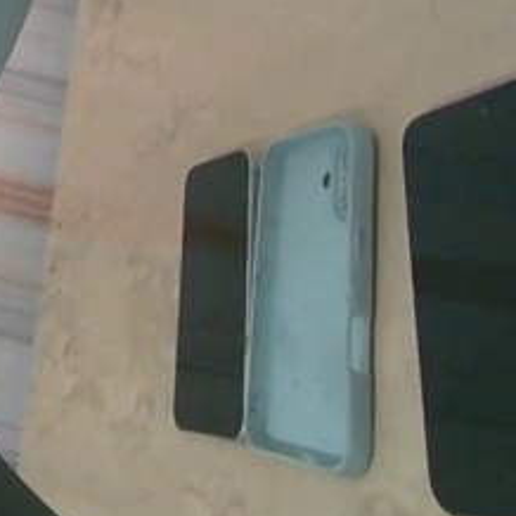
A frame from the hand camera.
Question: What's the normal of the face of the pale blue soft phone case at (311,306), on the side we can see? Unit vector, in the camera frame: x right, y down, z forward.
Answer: (-0.85, -0.17, -0.50)

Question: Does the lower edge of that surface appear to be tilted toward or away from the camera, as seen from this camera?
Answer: Toward

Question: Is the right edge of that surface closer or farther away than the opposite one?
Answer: Closer

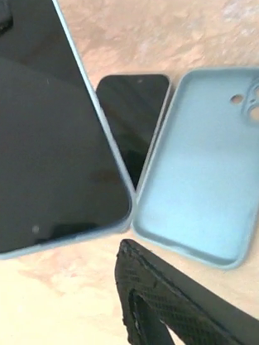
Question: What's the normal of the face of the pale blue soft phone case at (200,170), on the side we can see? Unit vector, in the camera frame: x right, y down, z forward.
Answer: (-0.34, -0.33, -0.88)

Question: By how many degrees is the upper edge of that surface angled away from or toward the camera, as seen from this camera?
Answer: Away by 20°

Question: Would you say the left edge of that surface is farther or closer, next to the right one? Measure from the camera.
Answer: Farther

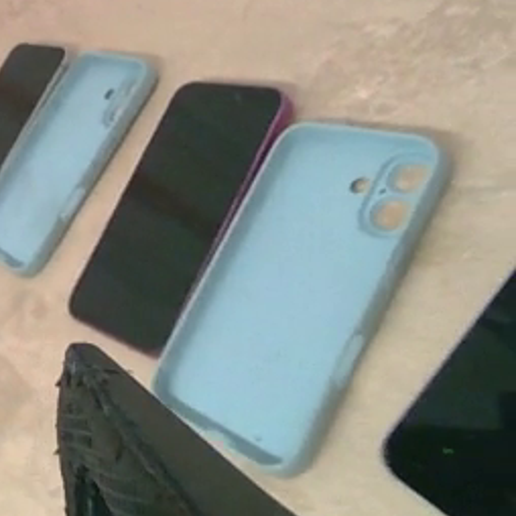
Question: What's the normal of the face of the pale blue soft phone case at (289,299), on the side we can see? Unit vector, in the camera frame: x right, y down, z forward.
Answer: (-0.47, -0.41, -0.78)

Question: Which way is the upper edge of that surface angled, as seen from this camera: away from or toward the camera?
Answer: Away

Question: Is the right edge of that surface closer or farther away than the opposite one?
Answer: Closer

